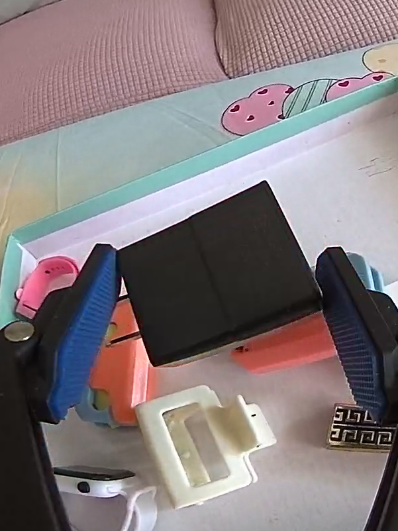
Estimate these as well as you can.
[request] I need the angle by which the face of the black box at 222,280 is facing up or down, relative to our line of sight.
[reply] up by 14 degrees
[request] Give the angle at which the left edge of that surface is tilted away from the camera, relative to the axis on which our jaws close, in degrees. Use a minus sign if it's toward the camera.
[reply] 9
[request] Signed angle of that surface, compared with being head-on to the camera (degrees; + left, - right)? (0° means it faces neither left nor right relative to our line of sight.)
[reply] 8
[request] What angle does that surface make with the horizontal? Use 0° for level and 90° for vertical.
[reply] 16 degrees
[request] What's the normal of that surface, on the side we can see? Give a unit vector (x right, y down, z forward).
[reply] [-0.19, -0.27, -0.94]
